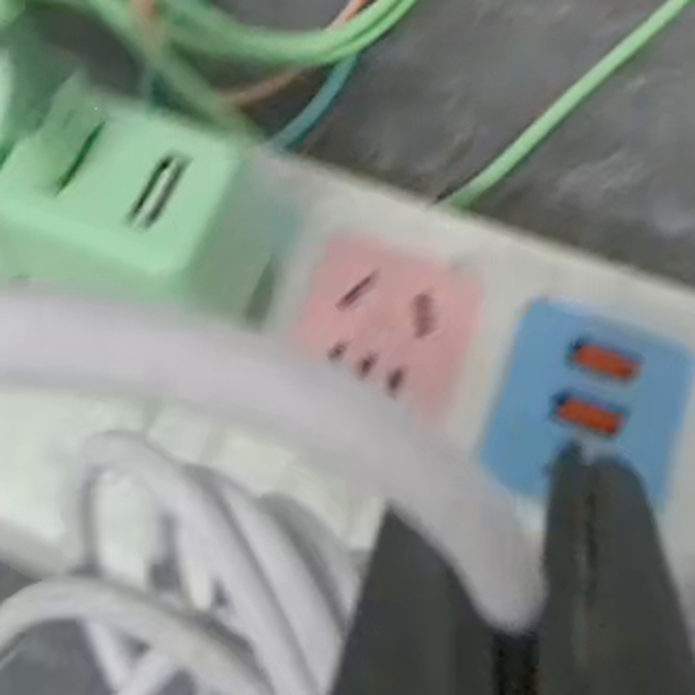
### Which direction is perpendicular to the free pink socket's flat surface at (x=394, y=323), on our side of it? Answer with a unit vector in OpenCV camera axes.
[-0.11, -0.38, -0.92]

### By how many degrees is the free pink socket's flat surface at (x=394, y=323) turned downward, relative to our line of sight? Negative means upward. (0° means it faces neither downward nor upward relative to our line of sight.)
-23

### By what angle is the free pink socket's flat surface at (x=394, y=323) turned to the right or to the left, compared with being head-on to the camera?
left by 5 degrees

